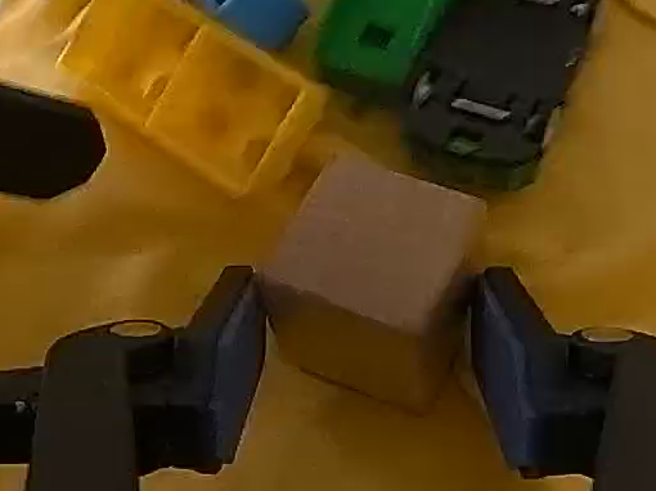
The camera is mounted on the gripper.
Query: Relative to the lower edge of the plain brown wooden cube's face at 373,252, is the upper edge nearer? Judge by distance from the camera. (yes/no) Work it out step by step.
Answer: Normal (right, down, forward): [-0.09, -0.48, -0.87]
Result: no
